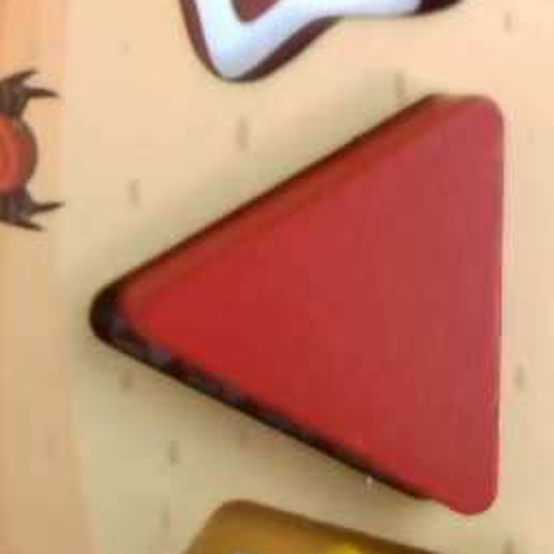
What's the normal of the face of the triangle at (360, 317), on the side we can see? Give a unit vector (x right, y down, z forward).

x=0.25, y=0.08, z=-0.96

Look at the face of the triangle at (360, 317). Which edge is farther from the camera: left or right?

the right edge

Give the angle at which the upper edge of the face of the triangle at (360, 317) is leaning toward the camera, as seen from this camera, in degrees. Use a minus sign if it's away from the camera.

6

